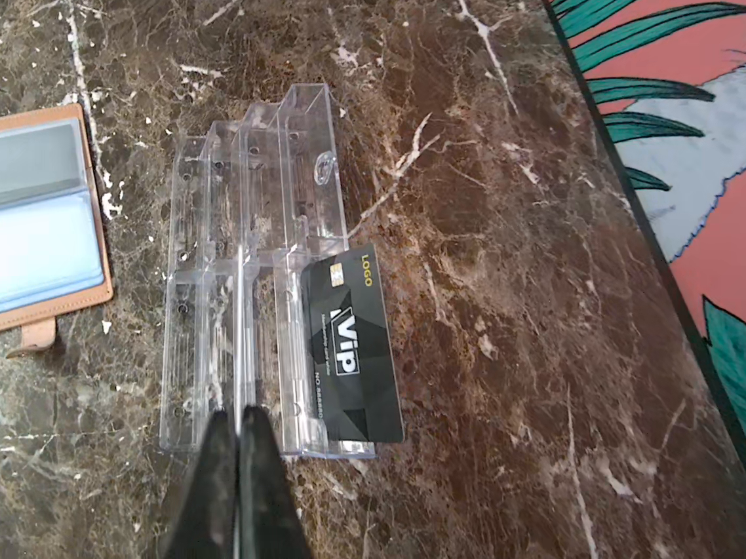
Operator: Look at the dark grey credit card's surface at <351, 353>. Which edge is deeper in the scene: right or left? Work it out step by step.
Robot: Normal (right, down, forward): [-0.60, -0.12, -0.79]
Result: Left
